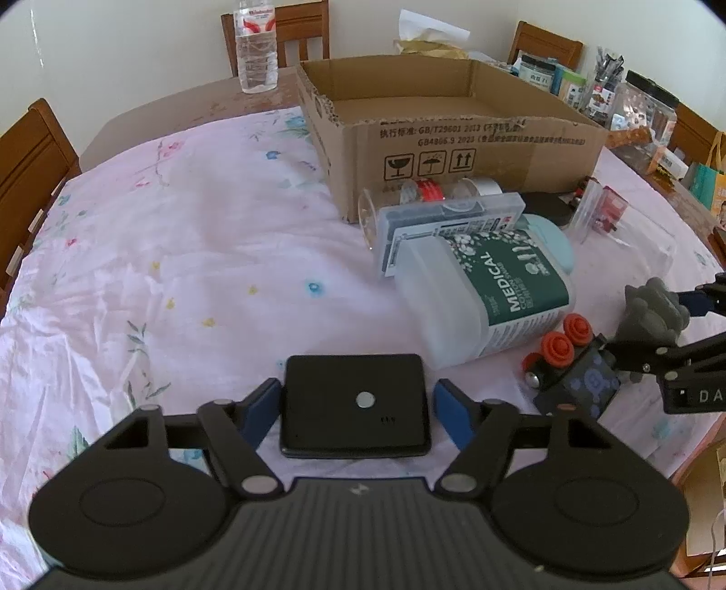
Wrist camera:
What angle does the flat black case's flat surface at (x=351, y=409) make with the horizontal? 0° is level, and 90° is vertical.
2 degrees
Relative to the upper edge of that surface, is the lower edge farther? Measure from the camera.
no
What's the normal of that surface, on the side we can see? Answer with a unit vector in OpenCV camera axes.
x=0.01, y=-0.61, z=-0.79
